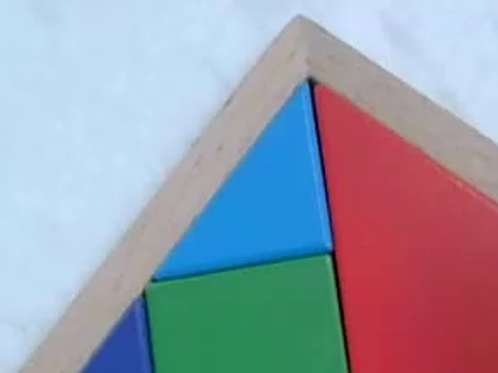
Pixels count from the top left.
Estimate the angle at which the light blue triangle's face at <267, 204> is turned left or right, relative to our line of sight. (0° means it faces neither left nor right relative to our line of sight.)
Left by 12°
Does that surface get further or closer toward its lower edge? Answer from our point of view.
Closer
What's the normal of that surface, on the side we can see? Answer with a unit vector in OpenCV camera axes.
x=-0.21, y=-0.41, z=-0.88
